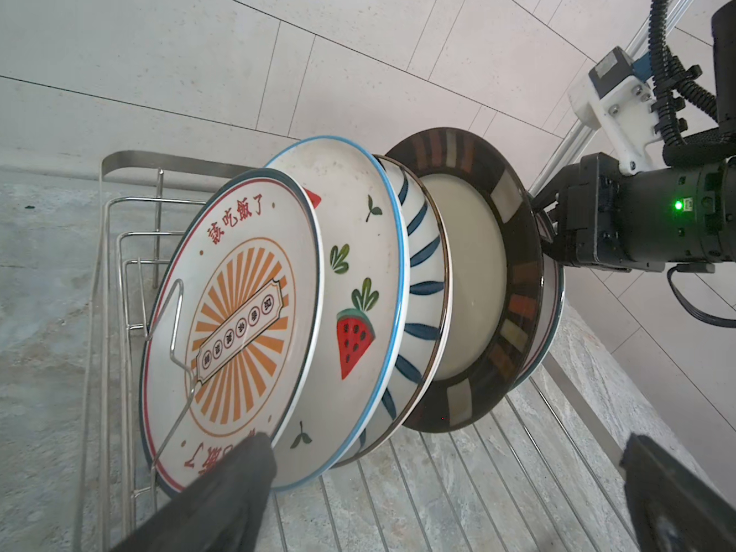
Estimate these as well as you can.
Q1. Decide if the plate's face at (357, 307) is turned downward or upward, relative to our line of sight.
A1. up

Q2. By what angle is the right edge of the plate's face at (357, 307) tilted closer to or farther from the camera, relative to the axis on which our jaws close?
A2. closer by 36 degrees

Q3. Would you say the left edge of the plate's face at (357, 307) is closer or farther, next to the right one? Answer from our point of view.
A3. farther

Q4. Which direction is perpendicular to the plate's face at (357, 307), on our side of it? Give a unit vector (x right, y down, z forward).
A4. [-0.73, -0.19, -0.66]

